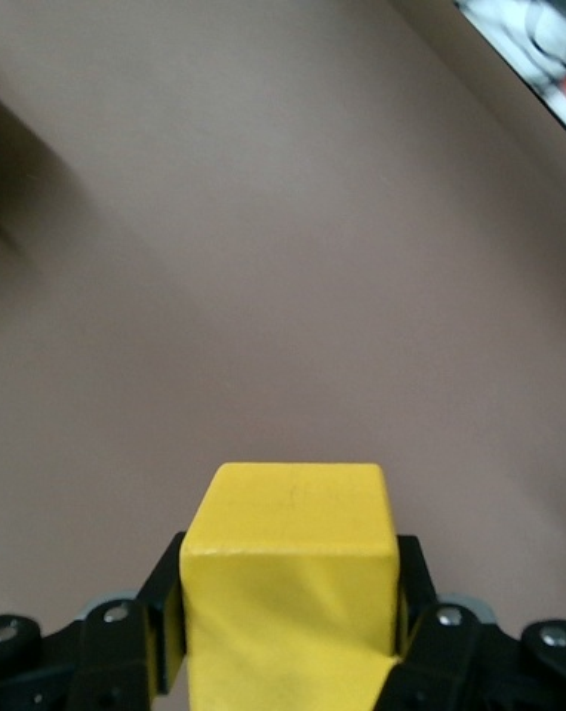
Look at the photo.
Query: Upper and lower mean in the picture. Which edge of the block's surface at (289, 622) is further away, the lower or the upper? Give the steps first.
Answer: Normal (right, down, forward): [-0.15, 0.13, -0.98]
Result: The lower edge.
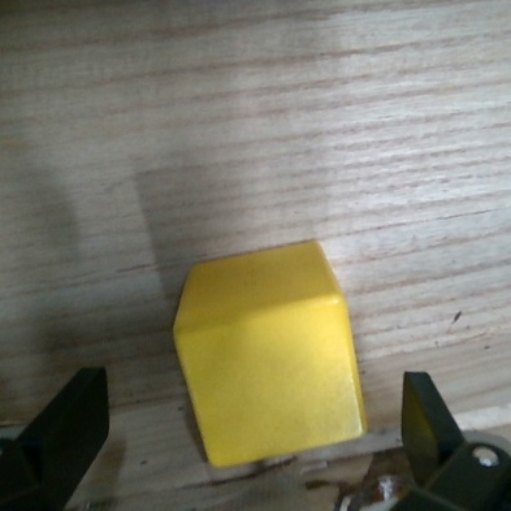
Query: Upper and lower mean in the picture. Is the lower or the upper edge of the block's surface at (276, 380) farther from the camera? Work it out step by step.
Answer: Normal (right, down, forward): [0.01, 0.31, -0.95]
Result: The lower edge.
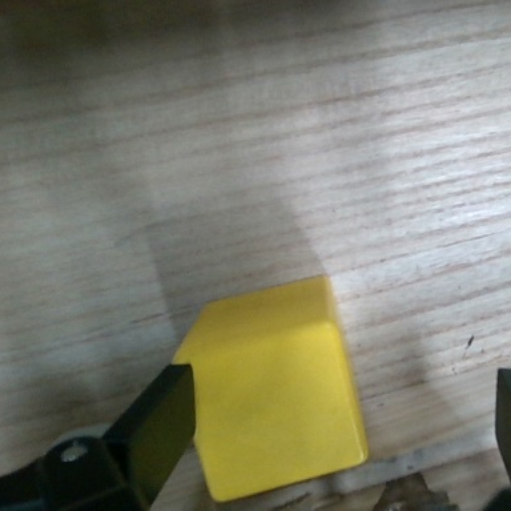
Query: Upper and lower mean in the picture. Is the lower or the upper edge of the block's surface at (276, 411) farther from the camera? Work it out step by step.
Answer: Normal (right, down, forward): [-0.12, 0.20, -0.97]
Result: The lower edge.
